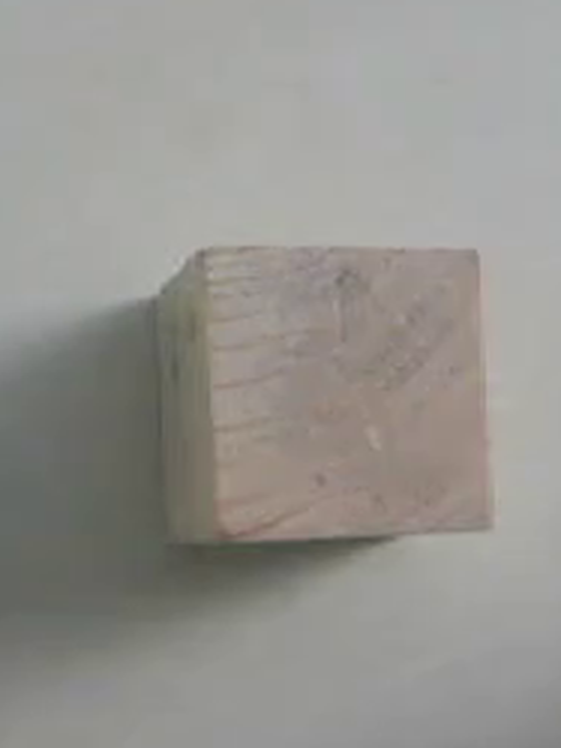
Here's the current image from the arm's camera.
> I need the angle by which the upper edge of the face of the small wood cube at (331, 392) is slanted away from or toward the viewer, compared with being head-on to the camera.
Away by 8 degrees.
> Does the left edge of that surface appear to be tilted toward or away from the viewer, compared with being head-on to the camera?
Toward.
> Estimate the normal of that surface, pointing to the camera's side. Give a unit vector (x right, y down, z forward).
(0.25, -0.14, -0.96)
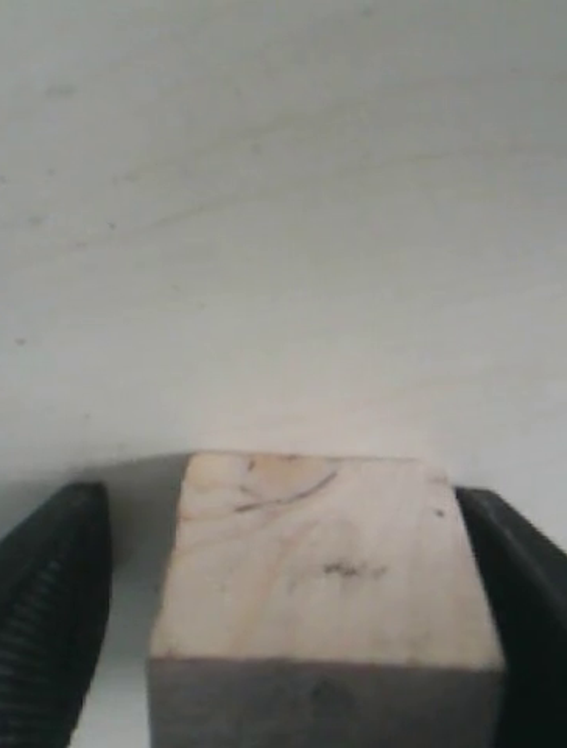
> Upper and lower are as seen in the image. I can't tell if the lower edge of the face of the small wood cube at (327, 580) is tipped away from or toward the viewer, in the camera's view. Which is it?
Toward.
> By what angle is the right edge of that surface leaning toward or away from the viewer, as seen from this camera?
Away by 2 degrees.
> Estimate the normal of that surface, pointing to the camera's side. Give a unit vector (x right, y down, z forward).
(-0.01, -0.90, -0.43)
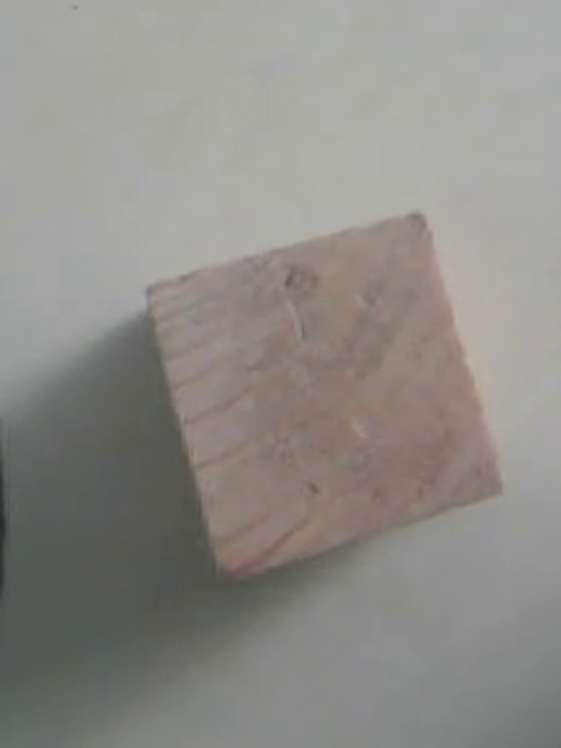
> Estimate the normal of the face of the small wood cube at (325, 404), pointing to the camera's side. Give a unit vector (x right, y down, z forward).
(0.05, -0.01, -1.00)
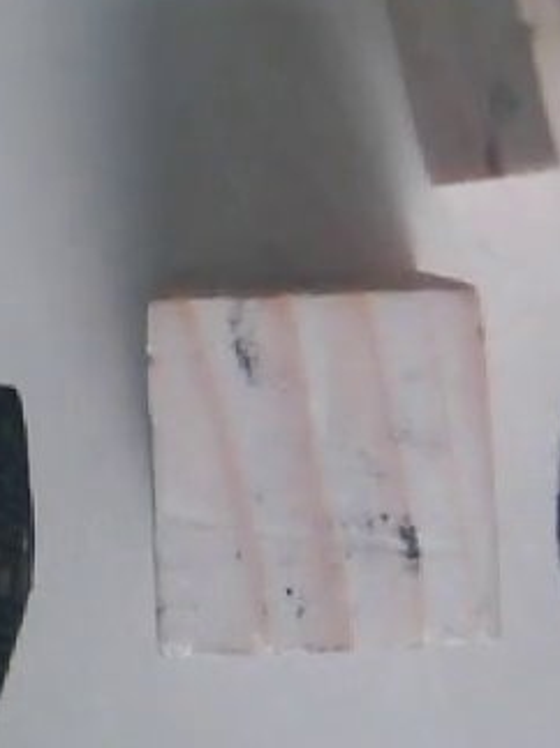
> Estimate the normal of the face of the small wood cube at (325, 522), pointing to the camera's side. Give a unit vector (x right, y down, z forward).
(-0.02, -0.01, -1.00)
